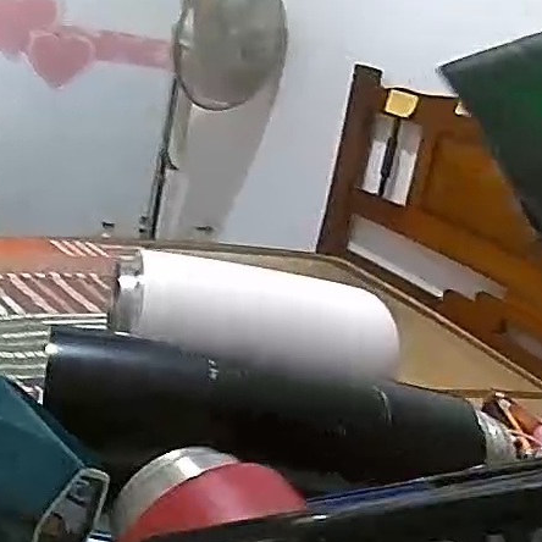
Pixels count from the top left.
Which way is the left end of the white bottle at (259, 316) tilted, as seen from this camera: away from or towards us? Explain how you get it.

Ends: left (115, 285); right (401, 355)
Axis, right to left (right, down, forward): x=-0.95, y=-0.22, z=-0.23
Result: Towards us.

